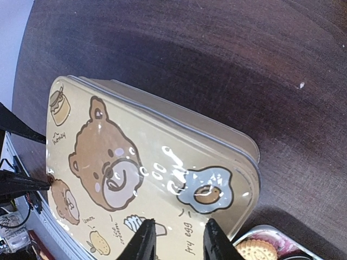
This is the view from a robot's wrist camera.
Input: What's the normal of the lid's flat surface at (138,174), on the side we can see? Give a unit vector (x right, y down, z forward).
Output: x=-0.41, y=0.15, z=-0.90
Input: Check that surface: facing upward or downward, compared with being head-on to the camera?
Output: Down
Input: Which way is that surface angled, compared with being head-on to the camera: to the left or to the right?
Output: Left
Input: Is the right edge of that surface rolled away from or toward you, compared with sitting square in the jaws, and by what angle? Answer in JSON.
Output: {"direction": "toward", "degrees": 23}
